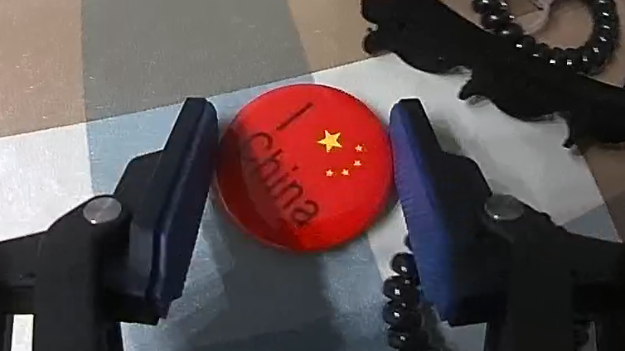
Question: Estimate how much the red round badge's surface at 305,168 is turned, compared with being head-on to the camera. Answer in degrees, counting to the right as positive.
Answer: -4

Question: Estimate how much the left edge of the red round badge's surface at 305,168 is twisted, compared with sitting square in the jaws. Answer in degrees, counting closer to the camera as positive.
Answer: -5

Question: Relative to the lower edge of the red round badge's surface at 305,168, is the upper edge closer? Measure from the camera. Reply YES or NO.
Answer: NO

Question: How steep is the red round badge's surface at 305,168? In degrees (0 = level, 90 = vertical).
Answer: 6°

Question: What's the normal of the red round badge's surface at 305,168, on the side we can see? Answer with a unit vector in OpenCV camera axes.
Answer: x=-0.05, y=-0.22, z=-0.97

